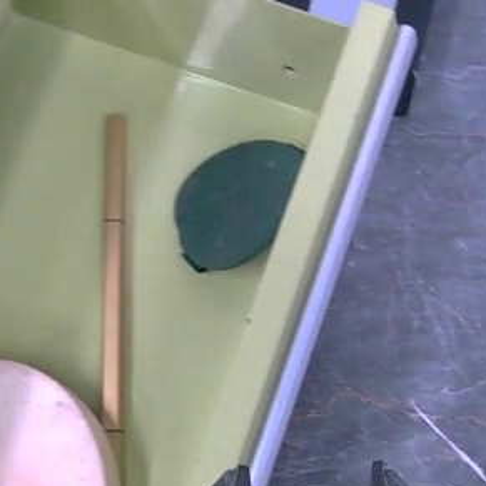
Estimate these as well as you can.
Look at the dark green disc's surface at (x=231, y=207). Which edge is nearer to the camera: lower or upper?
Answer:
The lower edge.
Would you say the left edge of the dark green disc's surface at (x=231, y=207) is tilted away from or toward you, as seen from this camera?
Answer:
Away from me.
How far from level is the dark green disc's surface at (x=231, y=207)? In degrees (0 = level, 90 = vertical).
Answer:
7 deg.
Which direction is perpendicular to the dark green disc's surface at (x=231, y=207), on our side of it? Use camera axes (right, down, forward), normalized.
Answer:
(-0.21, -0.42, -0.88)
